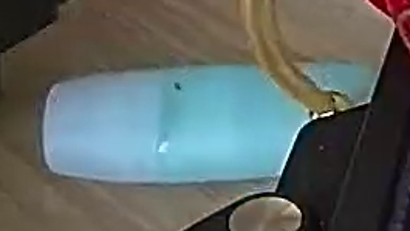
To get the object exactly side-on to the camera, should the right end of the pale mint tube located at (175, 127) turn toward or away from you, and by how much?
Turn it away from me by 22°.
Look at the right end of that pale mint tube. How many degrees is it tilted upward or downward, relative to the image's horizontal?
Up by 2°.
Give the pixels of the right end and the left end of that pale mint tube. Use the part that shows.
(310, 119) and (41, 130)
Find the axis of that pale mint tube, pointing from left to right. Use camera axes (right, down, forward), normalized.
(0.94, -0.07, -0.34)
